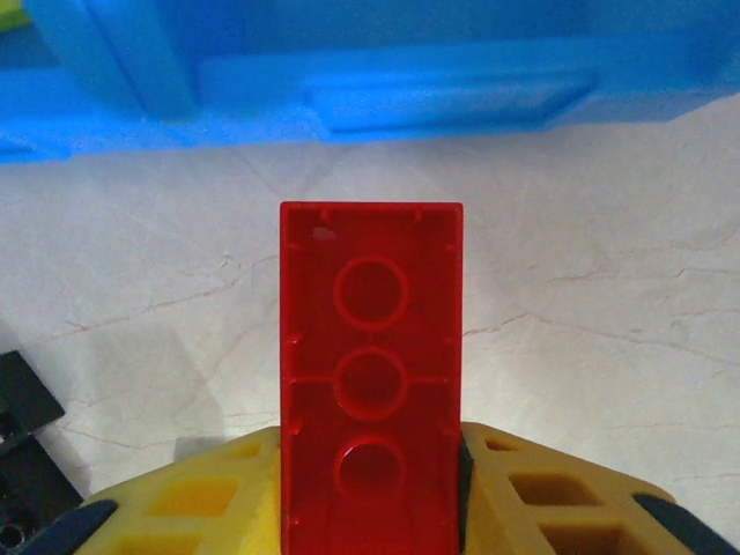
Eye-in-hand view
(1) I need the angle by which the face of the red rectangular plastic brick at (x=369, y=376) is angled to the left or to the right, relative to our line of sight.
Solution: to the left by 2°
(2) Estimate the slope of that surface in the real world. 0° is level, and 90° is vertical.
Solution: 5°
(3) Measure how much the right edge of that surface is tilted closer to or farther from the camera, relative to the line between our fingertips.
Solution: closer to the camera by 2°
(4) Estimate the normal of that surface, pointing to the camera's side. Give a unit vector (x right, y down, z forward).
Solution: x=-0.03, y=-0.02, z=-1.00
